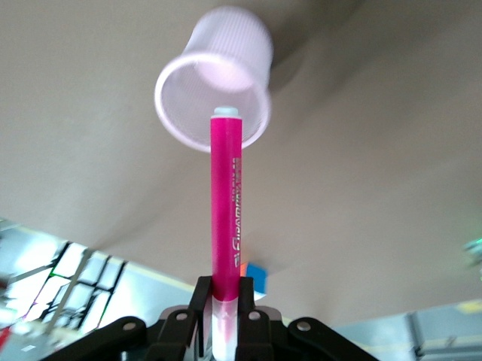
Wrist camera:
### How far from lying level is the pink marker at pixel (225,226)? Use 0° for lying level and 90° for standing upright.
40 deg

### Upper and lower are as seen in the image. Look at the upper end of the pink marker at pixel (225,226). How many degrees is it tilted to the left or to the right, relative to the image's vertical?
0 deg

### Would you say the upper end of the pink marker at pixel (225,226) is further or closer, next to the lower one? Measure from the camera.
closer

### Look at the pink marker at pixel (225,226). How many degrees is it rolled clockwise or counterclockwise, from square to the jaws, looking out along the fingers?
2 deg CW

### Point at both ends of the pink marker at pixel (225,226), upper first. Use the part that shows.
(226,107) and (225,360)

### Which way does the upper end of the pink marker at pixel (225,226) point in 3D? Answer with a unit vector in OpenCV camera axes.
[0.01, -0.99, -0.17]

